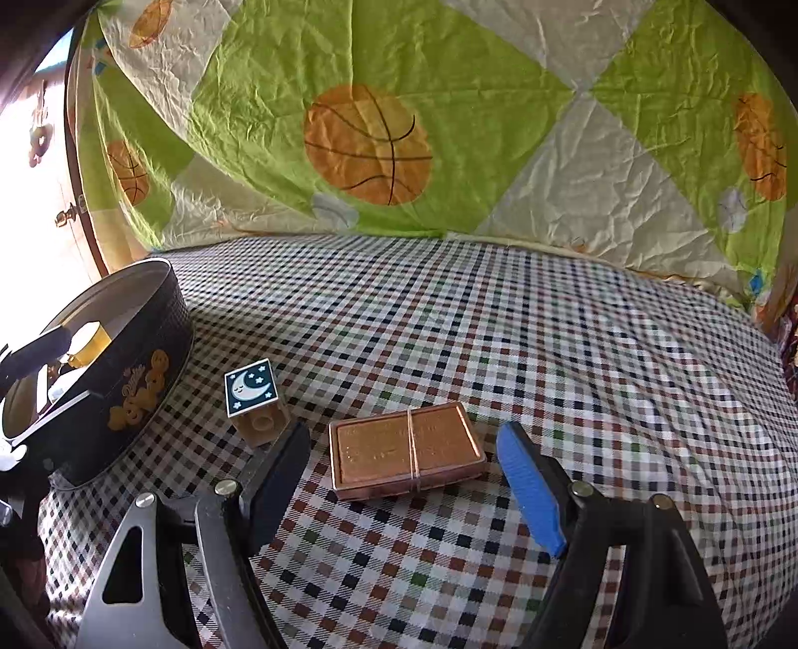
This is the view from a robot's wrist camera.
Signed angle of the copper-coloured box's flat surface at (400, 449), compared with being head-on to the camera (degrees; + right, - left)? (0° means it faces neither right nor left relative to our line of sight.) -3
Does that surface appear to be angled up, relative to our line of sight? yes
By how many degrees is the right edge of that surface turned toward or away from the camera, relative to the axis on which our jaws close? 2 degrees toward the camera
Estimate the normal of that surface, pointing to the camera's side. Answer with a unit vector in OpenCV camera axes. x=-0.04, y=-0.80, z=-0.59
